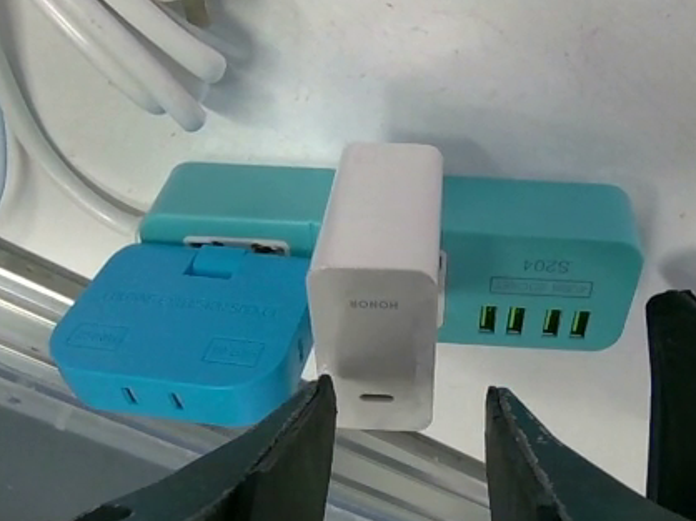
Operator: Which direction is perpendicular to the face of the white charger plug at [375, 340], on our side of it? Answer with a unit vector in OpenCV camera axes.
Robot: x=-0.13, y=0.56, z=-0.82
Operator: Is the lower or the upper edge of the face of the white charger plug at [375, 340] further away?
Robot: the lower edge
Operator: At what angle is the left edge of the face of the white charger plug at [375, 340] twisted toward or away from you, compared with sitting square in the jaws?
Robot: 0 deg
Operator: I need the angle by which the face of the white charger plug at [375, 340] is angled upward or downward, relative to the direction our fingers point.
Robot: upward by 11 deg
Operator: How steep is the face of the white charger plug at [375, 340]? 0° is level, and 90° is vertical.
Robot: 3 deg
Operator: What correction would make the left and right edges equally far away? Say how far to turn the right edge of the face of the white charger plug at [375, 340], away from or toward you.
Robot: turn it away from me by 7 deg
